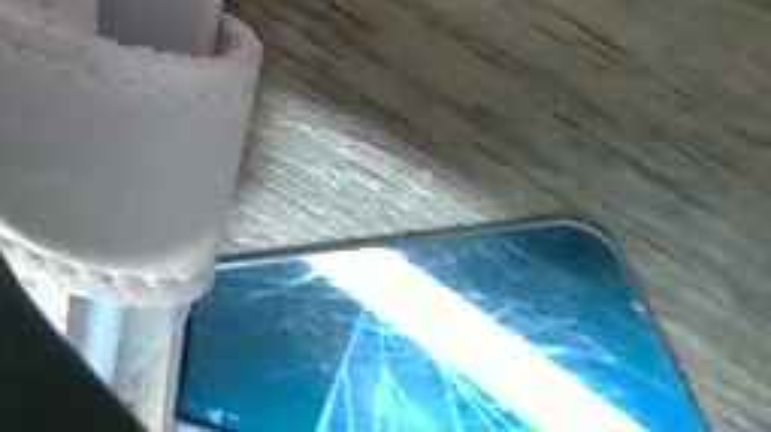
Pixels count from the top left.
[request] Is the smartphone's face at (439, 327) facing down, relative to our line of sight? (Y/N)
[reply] Y
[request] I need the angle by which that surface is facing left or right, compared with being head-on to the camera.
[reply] 10 degrees left
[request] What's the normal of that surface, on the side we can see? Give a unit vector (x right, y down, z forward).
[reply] (-0.17, 0.47, -0.87)
